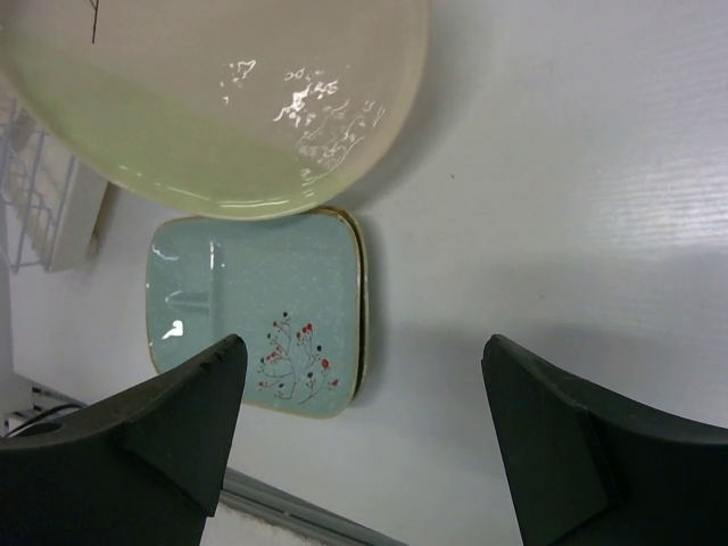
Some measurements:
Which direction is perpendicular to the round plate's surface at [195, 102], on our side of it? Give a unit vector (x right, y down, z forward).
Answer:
x=-0.06, y=0.43, z=-0.90
